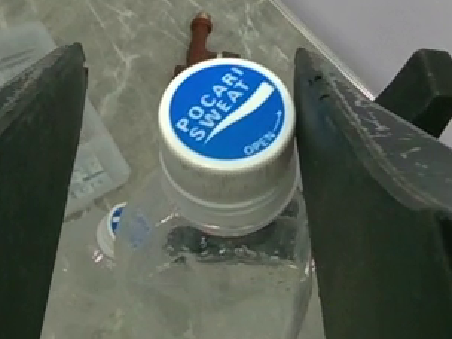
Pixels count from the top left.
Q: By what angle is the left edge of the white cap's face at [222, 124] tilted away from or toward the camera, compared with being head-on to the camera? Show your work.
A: Normal (right, down, forward): (-0.04, -0.43, -0.90)
Result: away from the camera by 3 deg
